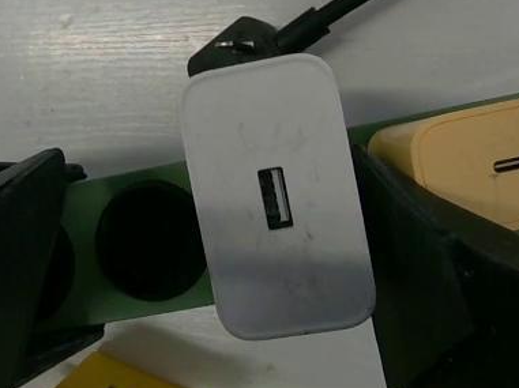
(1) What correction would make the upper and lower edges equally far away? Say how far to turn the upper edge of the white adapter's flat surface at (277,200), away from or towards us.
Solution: turn it away from us by 7°
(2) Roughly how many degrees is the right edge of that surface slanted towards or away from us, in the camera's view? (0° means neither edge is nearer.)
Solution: towards by 2°
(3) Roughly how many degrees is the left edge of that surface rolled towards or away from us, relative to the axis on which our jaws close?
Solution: away by 7°
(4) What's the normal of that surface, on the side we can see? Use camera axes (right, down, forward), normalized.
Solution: [-0.06, 0.11, -0.99]
